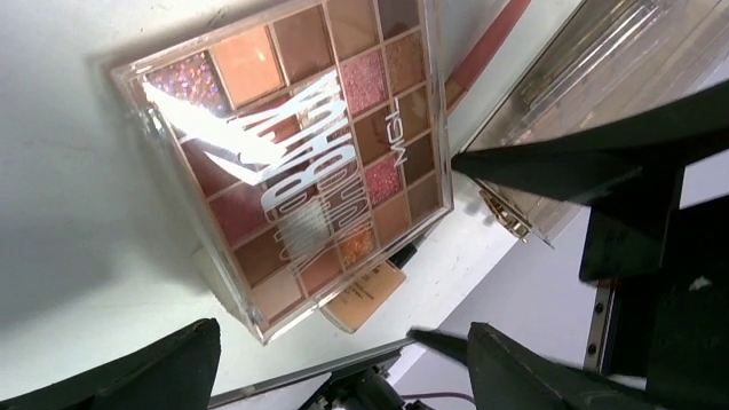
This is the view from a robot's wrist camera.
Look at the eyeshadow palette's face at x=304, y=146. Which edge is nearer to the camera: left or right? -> the left edge
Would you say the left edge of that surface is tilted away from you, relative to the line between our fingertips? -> no
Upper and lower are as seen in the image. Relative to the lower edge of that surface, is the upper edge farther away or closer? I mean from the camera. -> closer
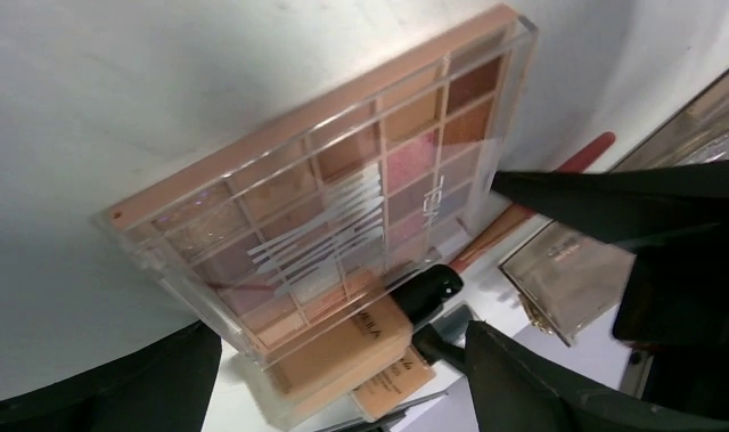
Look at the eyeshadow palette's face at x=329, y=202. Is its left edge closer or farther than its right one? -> closer
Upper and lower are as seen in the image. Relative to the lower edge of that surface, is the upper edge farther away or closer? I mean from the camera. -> closer
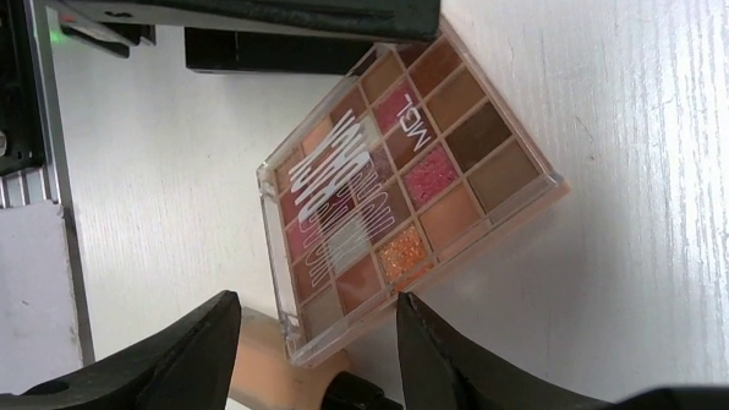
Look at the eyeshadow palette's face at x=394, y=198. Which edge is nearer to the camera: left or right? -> the right edge
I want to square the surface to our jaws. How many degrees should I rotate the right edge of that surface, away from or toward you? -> turn it 41° away from me
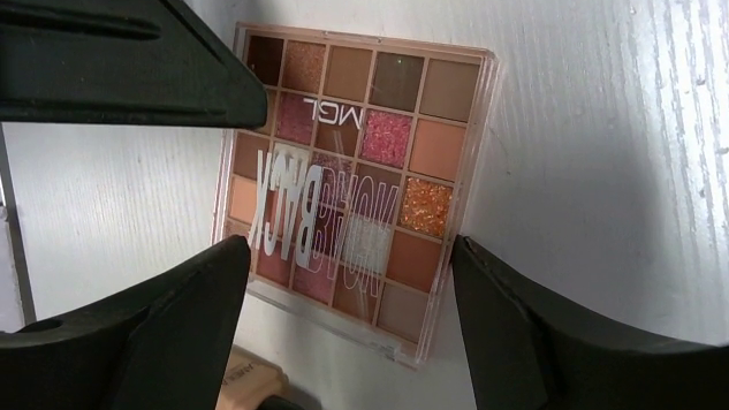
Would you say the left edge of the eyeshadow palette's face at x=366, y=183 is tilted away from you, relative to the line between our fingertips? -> yes
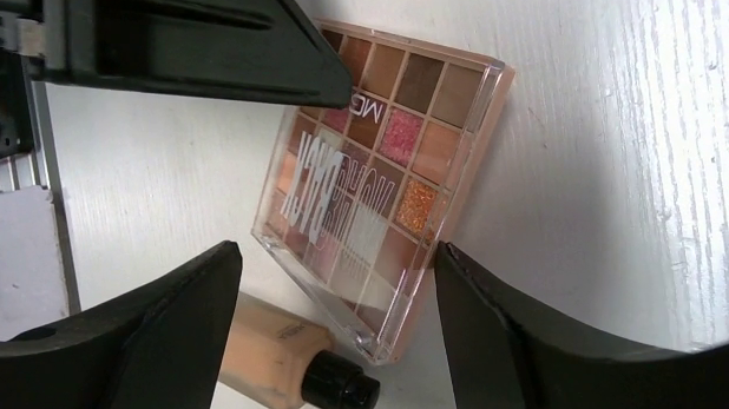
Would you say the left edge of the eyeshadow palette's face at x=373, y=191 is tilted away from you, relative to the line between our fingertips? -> yes
